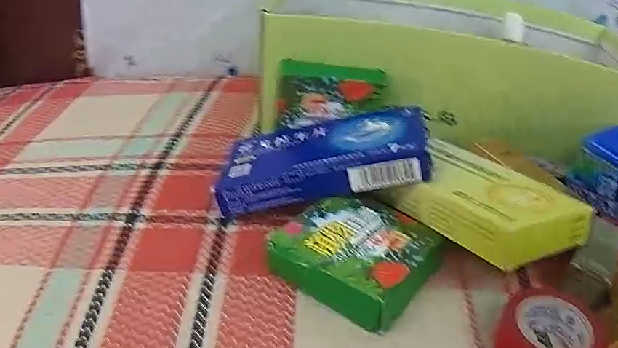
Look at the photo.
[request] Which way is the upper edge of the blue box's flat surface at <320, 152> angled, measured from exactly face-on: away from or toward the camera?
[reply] away
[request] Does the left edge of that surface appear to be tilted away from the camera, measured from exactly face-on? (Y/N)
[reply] Y
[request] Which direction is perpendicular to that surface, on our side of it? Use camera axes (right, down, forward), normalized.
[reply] x=-0.26, y=-0.83, z=-0.49
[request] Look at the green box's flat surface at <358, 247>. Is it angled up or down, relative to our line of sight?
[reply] up
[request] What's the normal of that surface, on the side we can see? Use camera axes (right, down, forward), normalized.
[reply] x=0.08, y=-0.84, z=-0.53
